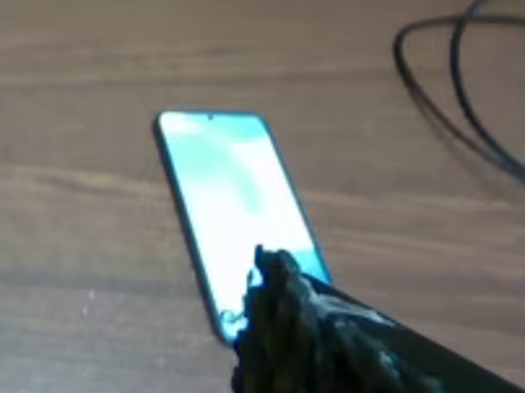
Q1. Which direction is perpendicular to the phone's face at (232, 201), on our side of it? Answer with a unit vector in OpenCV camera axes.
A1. (0.39, -0.55, -0.74)

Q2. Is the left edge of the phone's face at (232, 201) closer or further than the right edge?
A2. closer

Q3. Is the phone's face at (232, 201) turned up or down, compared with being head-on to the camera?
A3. up

